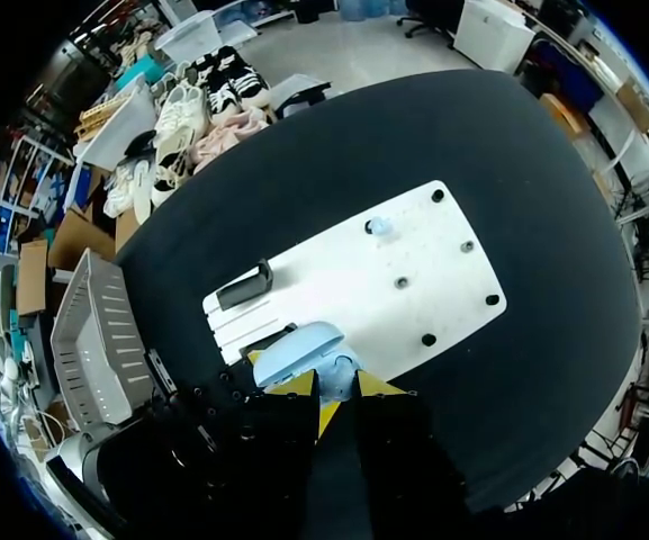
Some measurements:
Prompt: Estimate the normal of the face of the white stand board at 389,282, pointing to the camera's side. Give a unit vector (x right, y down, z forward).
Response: (-0.15, -0.15, -0.98)

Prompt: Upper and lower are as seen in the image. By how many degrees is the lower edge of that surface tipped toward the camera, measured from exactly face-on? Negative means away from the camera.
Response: 6

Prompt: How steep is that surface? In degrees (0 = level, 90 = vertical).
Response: 0 degrees

